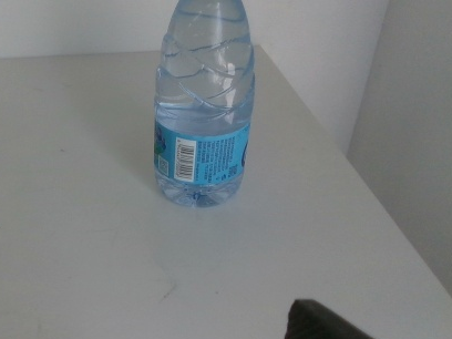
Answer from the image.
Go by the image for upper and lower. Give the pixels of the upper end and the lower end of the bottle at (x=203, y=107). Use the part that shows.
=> (x=209, y=0) and (x=198, y=206)
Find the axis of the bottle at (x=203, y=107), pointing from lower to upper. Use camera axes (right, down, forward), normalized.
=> (0.06, -0.94, -0.35)
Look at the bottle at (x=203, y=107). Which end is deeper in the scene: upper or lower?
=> lower
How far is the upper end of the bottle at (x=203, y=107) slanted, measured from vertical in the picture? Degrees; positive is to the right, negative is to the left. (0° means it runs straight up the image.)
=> 3
